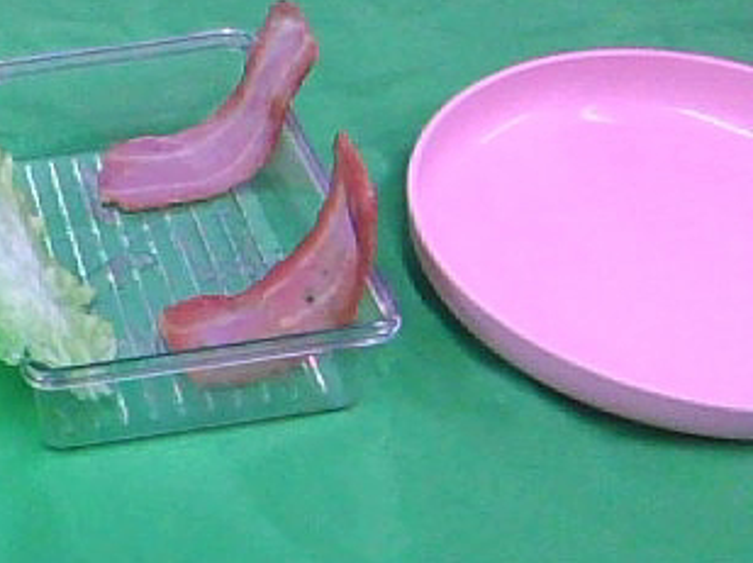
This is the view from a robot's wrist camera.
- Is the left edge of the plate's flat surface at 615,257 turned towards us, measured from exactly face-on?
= yes
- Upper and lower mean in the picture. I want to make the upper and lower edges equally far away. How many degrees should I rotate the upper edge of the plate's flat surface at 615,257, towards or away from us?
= turn it 49 degrees towards us
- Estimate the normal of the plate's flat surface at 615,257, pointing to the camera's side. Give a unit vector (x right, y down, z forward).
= (0.19, -0.71, -0.68)
